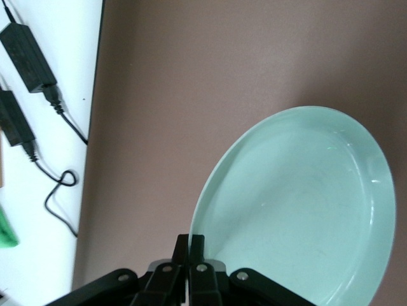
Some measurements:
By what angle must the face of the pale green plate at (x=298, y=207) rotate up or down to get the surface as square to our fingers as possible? Turn it 6 degrees up
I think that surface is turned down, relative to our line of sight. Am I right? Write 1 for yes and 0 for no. 1
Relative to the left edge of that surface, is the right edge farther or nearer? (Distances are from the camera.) Farther
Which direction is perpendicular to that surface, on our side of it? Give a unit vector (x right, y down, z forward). [0.29, 0.17, -0.94]
